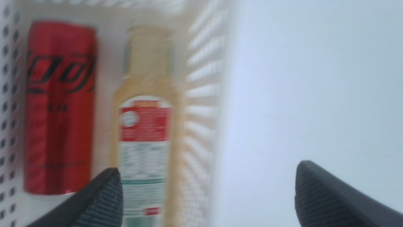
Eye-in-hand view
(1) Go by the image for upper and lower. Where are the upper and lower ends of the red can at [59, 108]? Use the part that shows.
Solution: [62, 22] and [57, 194]
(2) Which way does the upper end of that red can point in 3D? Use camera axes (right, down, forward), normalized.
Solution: [0.05, -1.00, -0.04]
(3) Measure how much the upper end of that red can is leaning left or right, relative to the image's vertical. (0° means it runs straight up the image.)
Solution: 1° right
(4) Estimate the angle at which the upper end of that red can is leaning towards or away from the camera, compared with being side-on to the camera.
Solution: 3° towards the camera
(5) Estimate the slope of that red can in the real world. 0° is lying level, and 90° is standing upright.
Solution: 3°
